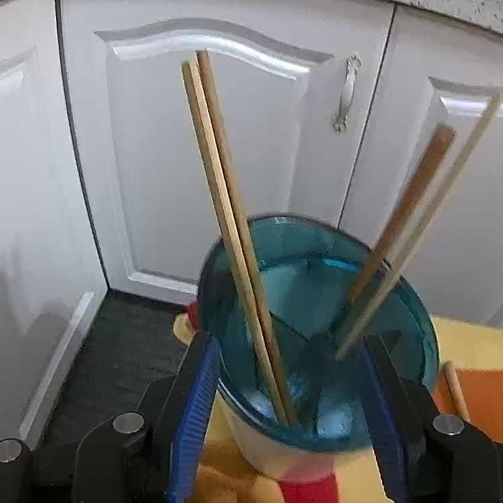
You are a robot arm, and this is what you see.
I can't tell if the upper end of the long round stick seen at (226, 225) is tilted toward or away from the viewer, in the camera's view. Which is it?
Toward the viewer.
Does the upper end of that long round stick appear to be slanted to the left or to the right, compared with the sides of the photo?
To the left.
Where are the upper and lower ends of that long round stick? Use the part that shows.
(187, 61) and (272, 388)
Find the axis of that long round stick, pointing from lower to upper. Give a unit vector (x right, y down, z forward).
[-0.22, -0.90, -0.37]
